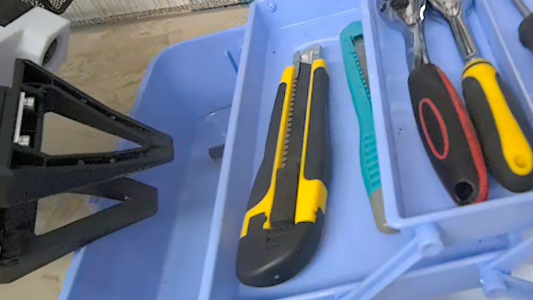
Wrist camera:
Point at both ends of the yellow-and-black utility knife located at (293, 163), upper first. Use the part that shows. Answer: (313, 44) and (272, 289)
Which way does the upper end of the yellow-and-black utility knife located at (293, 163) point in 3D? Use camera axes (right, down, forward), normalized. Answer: [0.16, -0.71, 0.68]
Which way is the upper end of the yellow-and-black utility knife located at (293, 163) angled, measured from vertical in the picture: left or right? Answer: Right.
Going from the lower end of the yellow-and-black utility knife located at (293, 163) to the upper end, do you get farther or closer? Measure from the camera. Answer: Farther.
